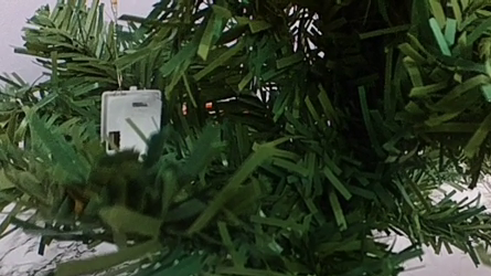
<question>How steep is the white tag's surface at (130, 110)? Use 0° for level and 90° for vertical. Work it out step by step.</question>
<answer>Normal (right, down, forward): (0.17, -0.04, -0.99)
Up: (0.17, -0.82, -0.55)
Result: 53°</answer>
